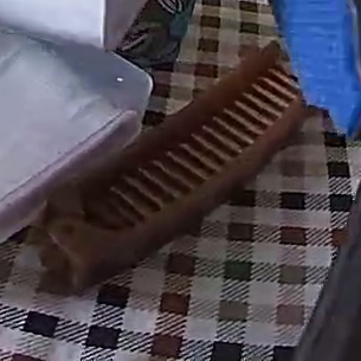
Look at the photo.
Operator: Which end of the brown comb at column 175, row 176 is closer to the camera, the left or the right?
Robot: the left end
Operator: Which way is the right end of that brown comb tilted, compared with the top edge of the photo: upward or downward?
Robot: upward
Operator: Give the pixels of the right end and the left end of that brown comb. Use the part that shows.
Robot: column 302, row 67 and column 38, row 270
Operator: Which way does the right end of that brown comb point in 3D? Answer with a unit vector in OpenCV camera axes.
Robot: x=0.60, y=-0.52, z=0.60
